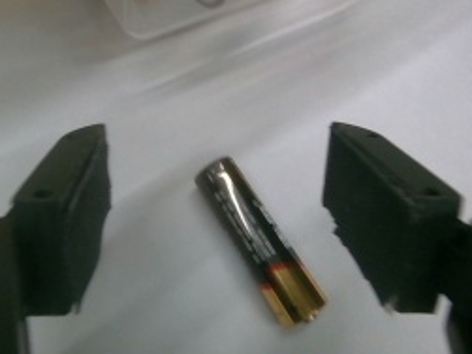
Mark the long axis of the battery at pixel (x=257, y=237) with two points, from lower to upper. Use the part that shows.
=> (x=308, y=322) and (x=211, y=163)
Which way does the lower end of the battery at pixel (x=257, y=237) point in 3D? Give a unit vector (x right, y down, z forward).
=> x=0.52, y=0.83, z=-0.20
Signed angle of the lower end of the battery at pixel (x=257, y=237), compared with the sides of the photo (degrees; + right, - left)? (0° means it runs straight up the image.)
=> 31
